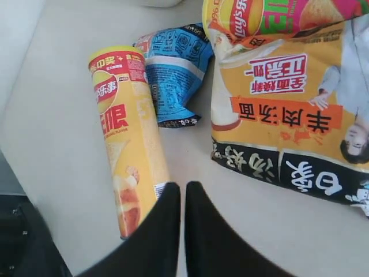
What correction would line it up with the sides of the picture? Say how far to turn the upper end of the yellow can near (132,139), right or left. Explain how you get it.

Ends: upper (116,46); lower (147,233)
Result: turn it 10° right

